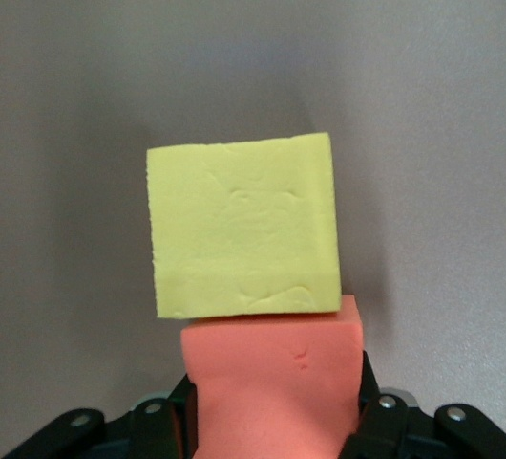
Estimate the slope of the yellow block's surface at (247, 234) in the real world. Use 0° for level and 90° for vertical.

4°

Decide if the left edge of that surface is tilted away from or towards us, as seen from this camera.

away

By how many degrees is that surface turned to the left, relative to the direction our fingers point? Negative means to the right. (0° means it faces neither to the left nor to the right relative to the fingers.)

4

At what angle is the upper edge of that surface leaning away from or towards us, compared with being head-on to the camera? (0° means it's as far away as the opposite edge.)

0°

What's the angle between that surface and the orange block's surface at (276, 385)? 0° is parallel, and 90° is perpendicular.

4°

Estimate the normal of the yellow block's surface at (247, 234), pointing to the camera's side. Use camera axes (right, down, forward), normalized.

[-0.20, -0.02, -0.98]

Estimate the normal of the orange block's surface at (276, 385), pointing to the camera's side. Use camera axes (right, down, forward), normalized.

[-0.19, 0.04, -0.98]

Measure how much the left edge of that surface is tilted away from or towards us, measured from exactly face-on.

away by 7°

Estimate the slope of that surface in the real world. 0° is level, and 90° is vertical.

6°

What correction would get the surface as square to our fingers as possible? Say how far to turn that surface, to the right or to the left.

turn it right by 3°

